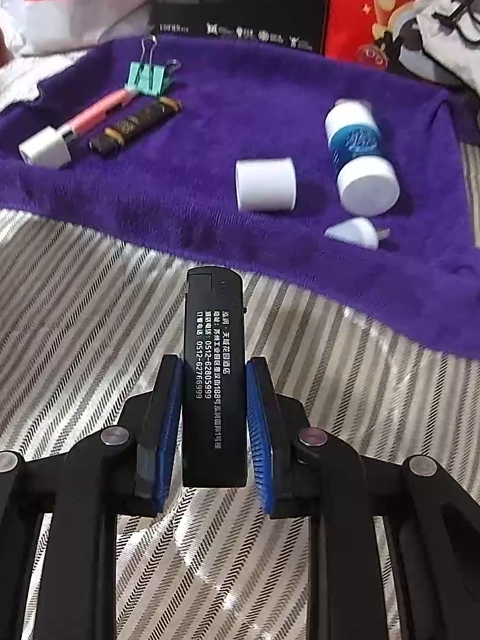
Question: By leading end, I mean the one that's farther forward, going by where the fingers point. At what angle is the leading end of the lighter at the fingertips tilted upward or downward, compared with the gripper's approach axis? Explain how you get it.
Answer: Ends: upper (215, 266); lower (213, 488)
Axis, lower to upper (right, down, forward): (-0.02, -0.94, 0.35)
Fingers: (-0.07, -0.38, 0.92)
Result: up by 48°

